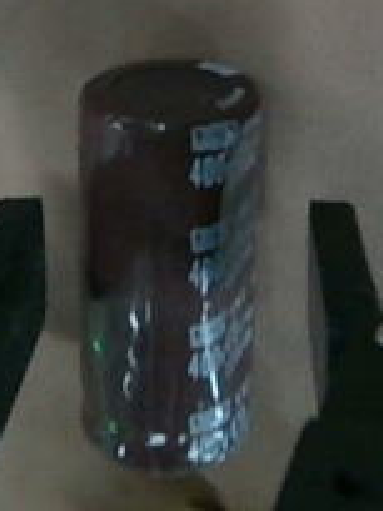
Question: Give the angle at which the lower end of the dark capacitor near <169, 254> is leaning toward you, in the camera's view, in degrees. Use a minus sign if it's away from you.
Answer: -29

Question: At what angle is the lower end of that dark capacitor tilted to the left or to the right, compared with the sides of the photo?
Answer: 2 deg left.

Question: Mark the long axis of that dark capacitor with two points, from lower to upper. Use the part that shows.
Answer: <163, 472> and <174, 60>

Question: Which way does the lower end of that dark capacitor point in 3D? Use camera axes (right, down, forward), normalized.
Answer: x=-0.02, y=0.88, z=0.47

